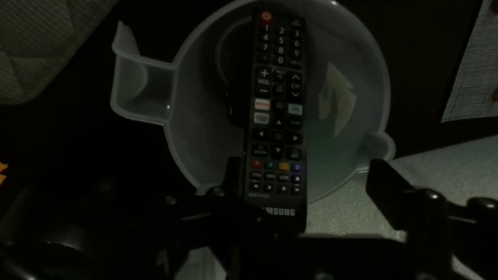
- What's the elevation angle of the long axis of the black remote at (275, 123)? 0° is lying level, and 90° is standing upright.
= 51°
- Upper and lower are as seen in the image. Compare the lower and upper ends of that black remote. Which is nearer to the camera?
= Lower
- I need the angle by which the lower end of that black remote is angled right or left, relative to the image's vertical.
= Left by 1°
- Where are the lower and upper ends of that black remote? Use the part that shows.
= (274, 231) and (277, 9)
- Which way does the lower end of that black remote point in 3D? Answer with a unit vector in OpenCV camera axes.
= x=-0.04, y=0.96, z=-0.29
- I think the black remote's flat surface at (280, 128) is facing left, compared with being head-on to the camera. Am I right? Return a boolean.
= False
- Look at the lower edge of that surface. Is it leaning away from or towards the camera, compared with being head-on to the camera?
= Towards
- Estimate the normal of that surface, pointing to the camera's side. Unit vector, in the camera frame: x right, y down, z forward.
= x=0.21, y=-0.27, z=-0.94
